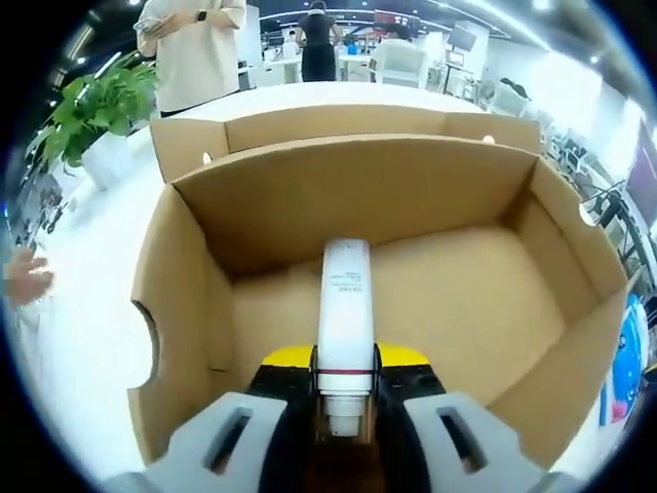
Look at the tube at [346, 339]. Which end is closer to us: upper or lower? The lower end.
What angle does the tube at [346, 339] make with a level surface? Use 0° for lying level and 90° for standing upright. 4 degrees.
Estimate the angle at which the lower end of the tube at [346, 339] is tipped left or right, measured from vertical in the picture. 0 degrees.
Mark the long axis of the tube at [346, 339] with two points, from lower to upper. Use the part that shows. [345, 436] and [346, 239]
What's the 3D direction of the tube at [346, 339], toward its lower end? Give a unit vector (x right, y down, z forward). x=-0.04, y=0.83, z=-0.56
